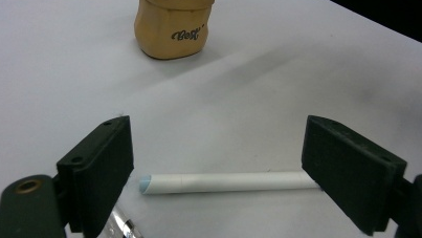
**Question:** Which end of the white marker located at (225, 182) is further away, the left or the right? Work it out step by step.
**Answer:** Ends: left (140, 184); right (317, 180)
Axis, right to left (right, down, forward): [-0.97, -0.03, -0.22]
Result: Right

